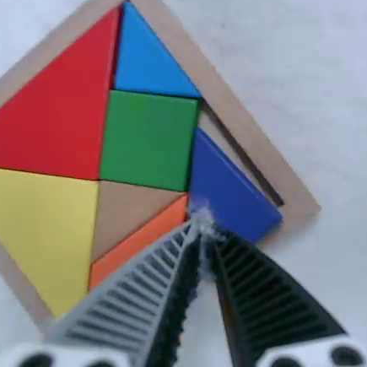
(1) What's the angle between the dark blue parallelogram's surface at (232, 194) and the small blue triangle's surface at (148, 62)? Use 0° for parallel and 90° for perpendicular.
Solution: 1 degree.
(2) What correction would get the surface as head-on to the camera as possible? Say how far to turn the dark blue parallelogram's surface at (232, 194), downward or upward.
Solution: Turn it up by 6 degrees.
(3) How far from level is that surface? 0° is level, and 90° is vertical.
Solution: 1 degree.
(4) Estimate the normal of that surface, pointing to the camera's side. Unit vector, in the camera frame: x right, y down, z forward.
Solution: (-0.26, 0.07, -0.96)
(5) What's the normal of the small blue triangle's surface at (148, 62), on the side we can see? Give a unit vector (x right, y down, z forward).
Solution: (-0.25, 0.06, -0.97)
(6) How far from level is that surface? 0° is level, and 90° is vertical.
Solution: 1 degree.
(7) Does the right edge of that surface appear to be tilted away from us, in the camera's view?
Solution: No.
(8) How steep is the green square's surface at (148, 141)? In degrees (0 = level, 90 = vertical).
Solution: 1 degree.
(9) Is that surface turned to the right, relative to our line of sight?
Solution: No.
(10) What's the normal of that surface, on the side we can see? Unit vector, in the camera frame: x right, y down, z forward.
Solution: (-0.26, 0.10, -0.96)
